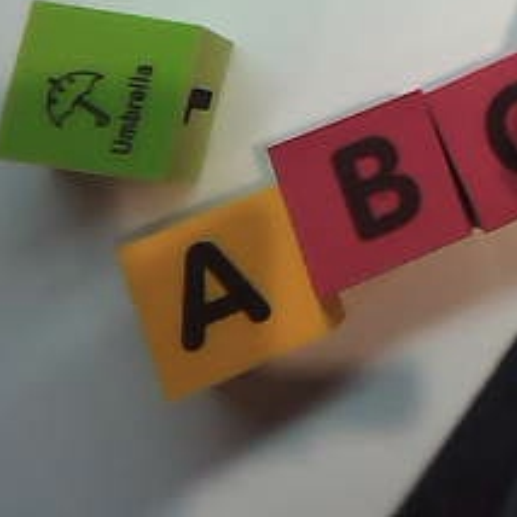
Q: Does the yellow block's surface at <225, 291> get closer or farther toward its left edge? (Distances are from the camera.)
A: farther
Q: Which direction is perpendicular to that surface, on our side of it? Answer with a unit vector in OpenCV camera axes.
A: [-0.18, 0.06, -0.98]
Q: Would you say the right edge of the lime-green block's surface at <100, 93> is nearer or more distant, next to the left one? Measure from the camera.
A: nearer
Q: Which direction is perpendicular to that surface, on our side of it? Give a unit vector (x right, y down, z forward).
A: [-0.17, 0.06, -0.98]
